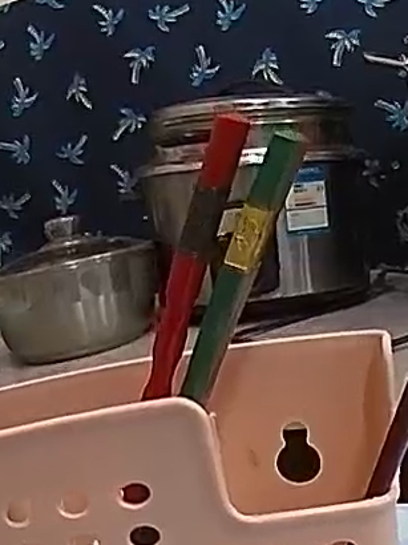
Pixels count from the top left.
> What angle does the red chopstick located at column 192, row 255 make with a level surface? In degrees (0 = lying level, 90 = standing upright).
66°
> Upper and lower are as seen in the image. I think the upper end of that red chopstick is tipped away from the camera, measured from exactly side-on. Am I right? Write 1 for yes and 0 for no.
0
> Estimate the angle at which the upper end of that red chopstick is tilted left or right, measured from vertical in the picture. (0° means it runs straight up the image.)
Right by 16°
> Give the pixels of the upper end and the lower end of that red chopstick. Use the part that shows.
column 237, row 112 and column 153, row 401
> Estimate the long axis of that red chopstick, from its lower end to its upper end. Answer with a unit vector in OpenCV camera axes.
[0.24, -0.95, -0.21]
